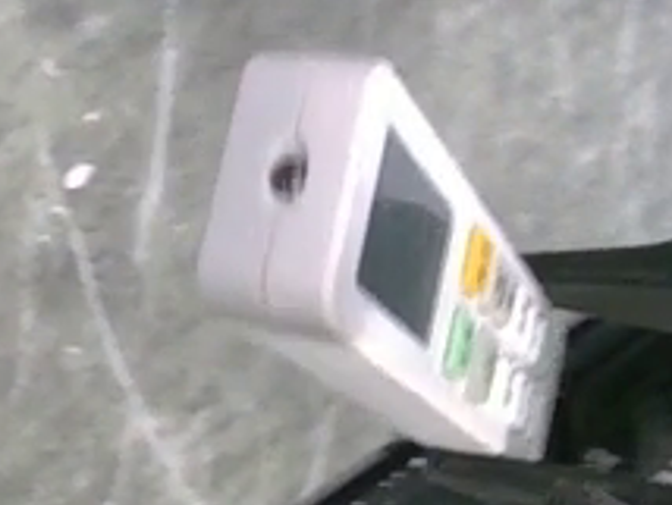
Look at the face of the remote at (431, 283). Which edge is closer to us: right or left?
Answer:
Left.
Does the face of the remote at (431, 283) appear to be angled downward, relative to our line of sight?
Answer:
Yes.
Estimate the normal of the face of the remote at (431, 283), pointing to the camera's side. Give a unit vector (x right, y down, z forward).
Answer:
x=0.92, y=0.12, z=-0.38
